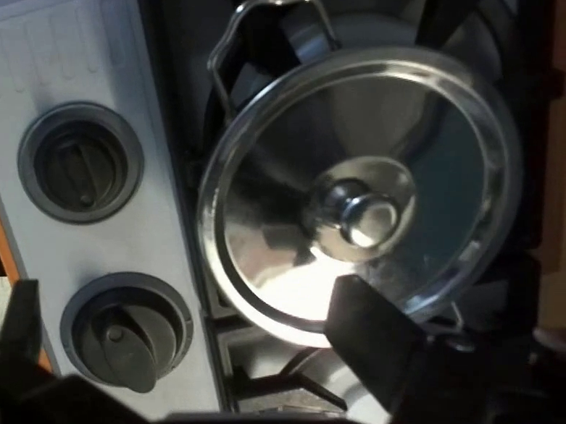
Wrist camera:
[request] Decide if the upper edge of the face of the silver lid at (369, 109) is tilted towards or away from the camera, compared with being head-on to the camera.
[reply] towards
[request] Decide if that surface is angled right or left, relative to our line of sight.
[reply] right
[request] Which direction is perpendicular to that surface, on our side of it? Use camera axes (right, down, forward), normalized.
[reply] x=0.32, y=0.34, z=-0.88
